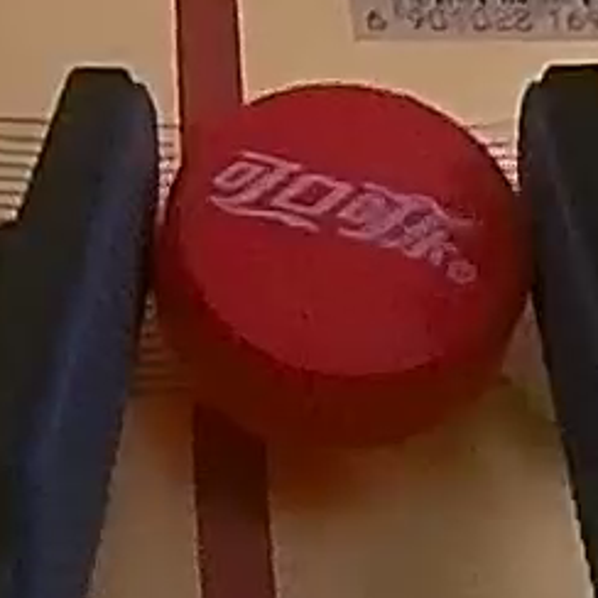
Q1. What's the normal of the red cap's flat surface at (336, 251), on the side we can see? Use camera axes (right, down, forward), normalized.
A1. [0.08, -0.43, -0.90]

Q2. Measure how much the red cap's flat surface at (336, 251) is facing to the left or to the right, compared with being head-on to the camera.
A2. Right by 6 deg.

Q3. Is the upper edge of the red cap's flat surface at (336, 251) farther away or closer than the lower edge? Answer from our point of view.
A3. Farther away.

